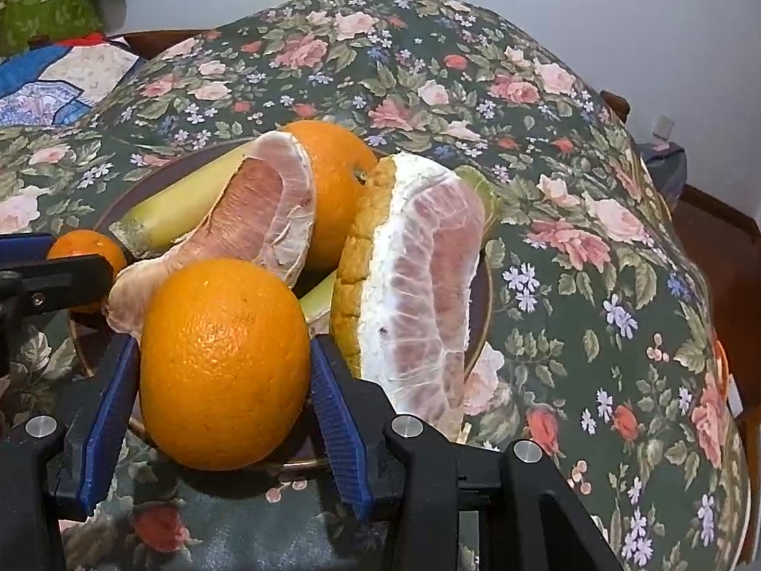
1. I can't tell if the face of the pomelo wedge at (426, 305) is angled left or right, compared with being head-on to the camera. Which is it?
right
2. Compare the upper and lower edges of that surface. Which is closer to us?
lower
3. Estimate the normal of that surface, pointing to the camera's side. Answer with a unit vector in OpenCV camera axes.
(0.64, -0.17, -0.75)
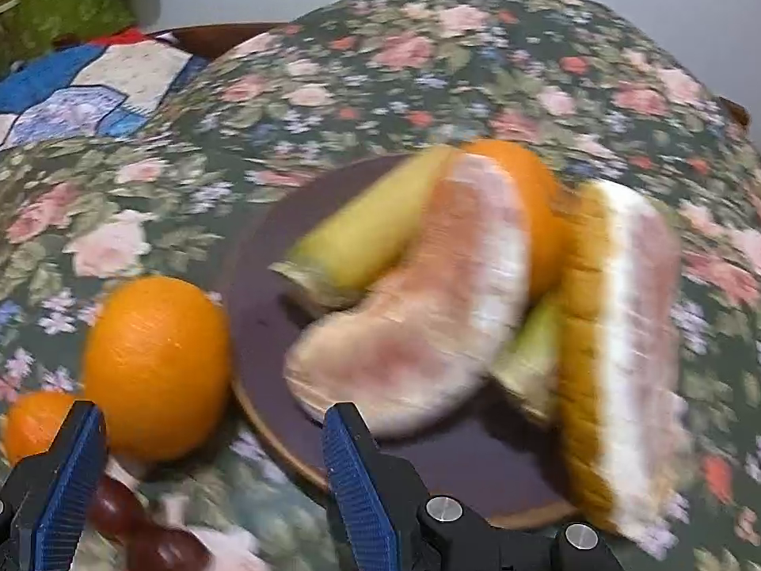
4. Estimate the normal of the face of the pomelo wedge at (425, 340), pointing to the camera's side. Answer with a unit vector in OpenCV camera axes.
(-0.15, -0.07, -0.99)
